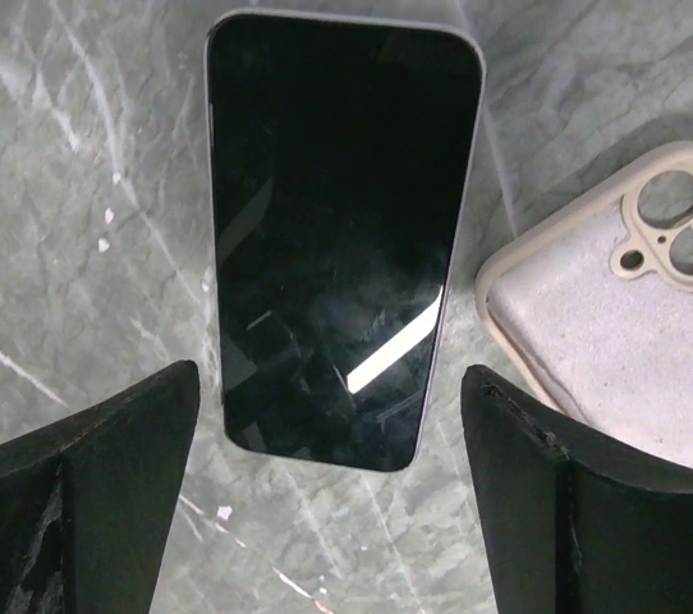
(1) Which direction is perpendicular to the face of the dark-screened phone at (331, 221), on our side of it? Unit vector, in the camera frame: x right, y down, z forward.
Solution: x=-0.10, y=0.50, z=-0.86
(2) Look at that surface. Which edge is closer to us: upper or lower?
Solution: the upper edge
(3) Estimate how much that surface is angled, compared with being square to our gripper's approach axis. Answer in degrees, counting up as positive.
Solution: 20
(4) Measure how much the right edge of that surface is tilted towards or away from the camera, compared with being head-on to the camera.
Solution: towards the camera by 8°
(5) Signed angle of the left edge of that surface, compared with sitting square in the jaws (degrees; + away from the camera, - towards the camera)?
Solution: 5
